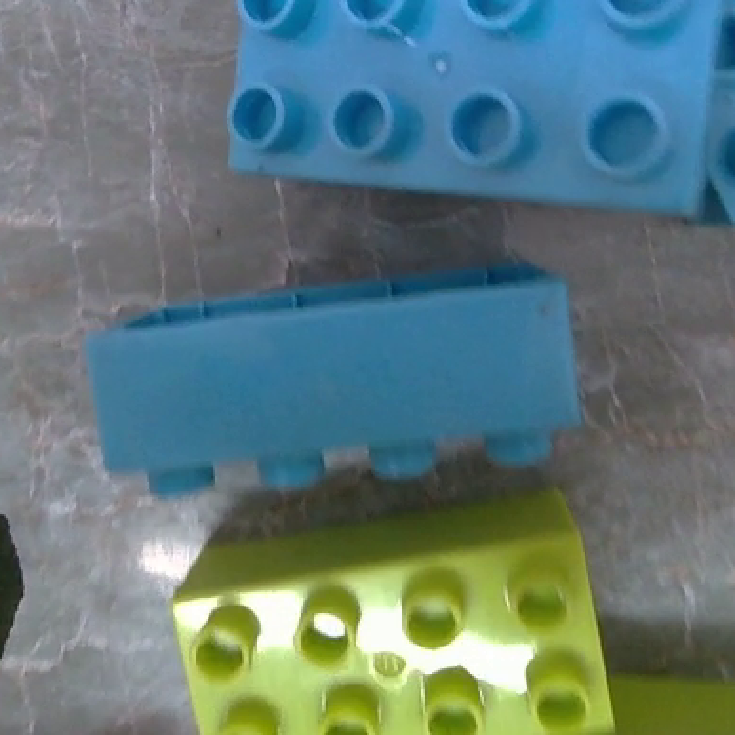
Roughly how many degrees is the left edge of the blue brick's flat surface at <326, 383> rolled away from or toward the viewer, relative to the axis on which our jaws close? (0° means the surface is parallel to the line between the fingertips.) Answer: 3 degrees away
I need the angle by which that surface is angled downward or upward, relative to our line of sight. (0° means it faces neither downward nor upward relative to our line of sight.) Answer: 15 degrees down
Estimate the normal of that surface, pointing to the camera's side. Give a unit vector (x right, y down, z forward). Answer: (-0.07, 0.23, -0.97)
